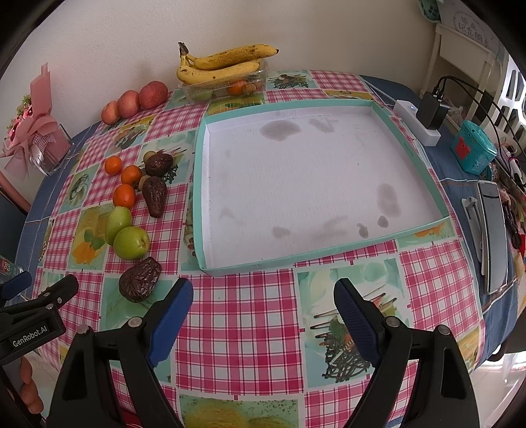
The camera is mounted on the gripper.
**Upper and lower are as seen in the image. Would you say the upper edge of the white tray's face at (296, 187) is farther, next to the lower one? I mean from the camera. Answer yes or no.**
Yes

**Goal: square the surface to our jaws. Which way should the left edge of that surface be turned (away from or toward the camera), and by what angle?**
Turn it toward the camera by 6 deg

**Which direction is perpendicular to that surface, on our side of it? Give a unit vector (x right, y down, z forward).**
(-0.09, -0.46, -0.88)

